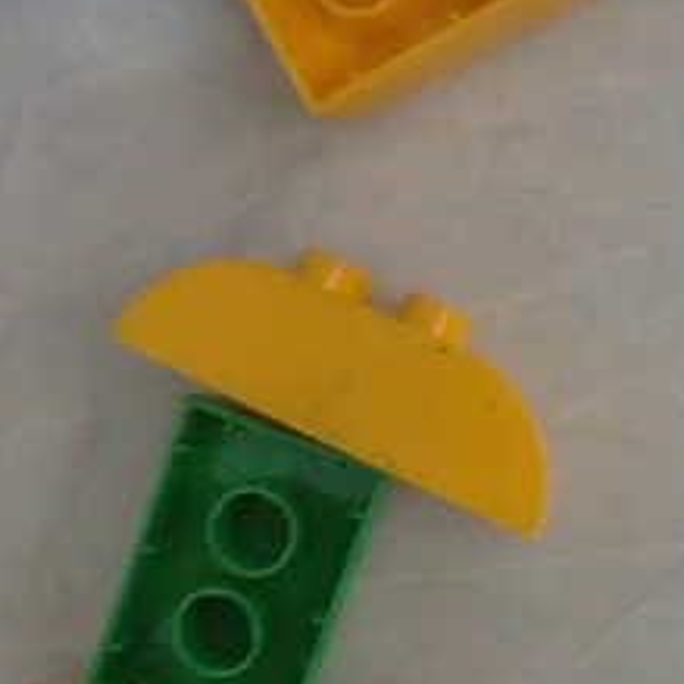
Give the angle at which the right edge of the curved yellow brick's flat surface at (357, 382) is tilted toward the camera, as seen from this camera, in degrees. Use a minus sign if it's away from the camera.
6
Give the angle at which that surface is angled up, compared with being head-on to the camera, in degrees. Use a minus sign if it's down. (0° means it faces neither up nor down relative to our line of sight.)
1
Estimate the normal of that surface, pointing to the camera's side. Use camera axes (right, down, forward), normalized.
(-0.11, -0.05, -0.99)
